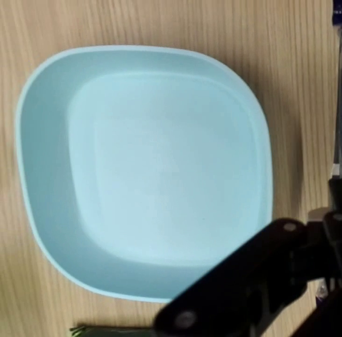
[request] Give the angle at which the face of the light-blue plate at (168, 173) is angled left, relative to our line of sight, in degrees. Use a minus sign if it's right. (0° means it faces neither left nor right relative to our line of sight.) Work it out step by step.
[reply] Normal (right, down, forward): [-0.42, 0.23, -0.88]
Result: 26
